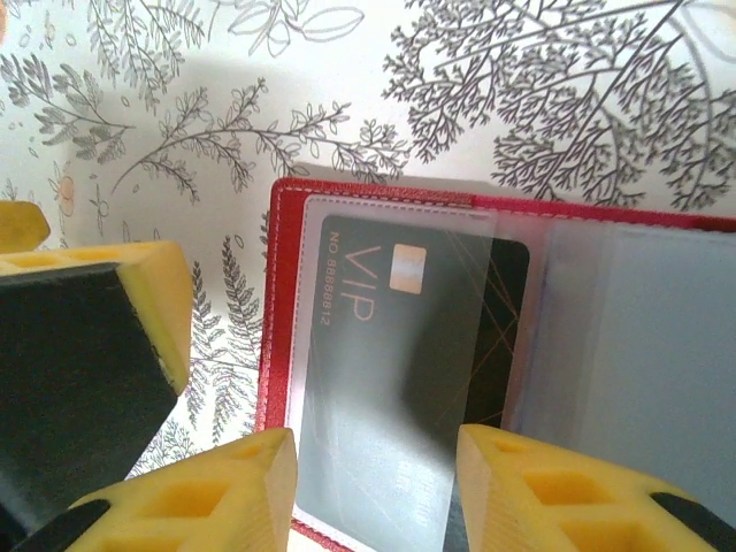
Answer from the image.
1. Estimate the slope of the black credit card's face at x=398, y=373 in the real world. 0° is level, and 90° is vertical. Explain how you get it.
Normal (right, down, forward): x=-0.49, y=0.09, z=-0.87
Up: x=-0.50, y=0.07, z=-0.86
Result: 1 degree
